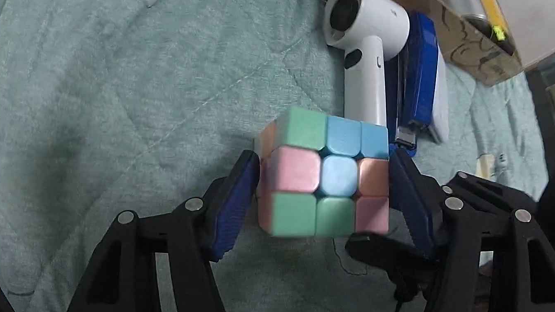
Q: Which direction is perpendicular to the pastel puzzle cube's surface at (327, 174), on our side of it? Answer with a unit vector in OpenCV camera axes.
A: [0.22, -0.10, -0.97]
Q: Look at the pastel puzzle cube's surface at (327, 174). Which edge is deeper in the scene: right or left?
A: the right edge
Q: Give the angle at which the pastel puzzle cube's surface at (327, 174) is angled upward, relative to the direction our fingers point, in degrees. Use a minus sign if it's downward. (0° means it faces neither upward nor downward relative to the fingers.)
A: 38
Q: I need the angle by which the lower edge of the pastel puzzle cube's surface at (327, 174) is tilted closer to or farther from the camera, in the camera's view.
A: closer to the camera by 3°
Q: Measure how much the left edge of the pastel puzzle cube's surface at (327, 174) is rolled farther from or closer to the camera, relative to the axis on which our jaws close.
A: closer to the camera by 22°
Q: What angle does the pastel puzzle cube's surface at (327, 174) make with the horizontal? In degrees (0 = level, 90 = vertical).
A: 12°
